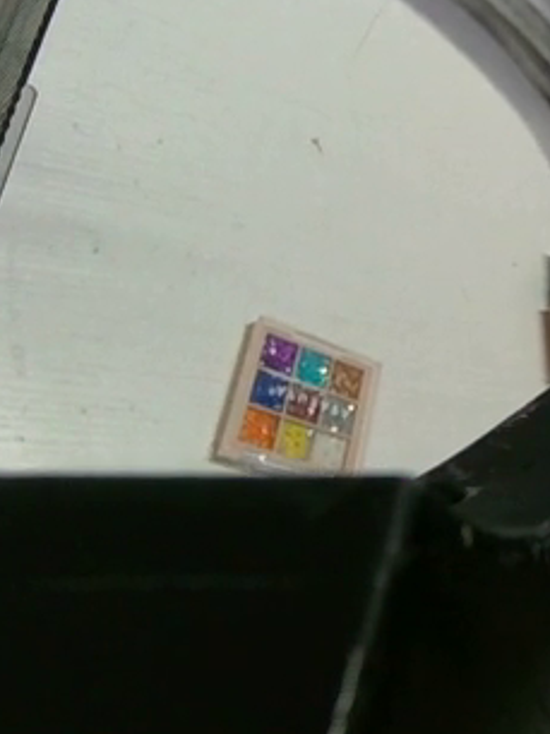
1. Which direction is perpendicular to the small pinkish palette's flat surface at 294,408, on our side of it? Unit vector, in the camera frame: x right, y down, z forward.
(0.50, -0.27, -0.82)
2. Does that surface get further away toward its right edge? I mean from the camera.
yes
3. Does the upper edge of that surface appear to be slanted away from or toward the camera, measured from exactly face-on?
away
